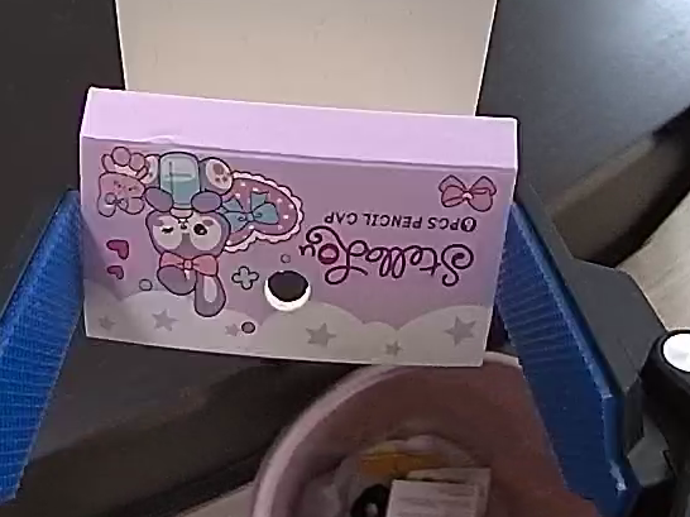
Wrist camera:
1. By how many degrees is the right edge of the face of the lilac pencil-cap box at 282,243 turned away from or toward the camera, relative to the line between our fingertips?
3 degrees toward
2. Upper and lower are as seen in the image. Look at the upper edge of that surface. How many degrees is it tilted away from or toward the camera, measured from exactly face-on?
27 degrees toward
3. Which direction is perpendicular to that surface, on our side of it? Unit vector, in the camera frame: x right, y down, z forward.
x=0.03, y=0.46, z=-0.88
